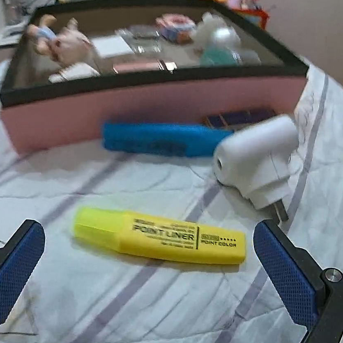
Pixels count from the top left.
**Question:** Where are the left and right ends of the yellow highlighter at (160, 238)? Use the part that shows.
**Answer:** (74, 220) and (246, 250)

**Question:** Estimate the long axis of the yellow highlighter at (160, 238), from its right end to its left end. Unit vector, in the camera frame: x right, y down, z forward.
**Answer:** [-0.98, -0.18, -0.06]

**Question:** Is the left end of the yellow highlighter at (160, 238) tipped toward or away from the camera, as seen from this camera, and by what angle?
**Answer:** 4° toward.

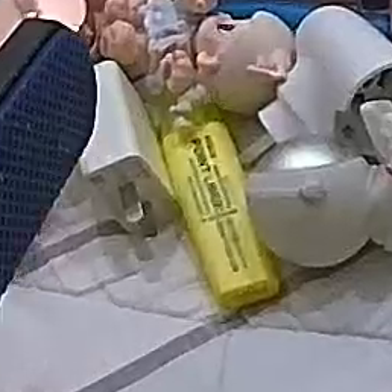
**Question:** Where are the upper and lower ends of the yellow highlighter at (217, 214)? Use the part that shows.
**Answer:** (189, 120) and (248, 307)

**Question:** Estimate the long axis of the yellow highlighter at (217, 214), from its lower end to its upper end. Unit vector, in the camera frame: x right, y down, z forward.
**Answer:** [-0.20, -0.75, 0.63]

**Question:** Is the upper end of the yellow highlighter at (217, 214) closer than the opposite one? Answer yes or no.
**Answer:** No.

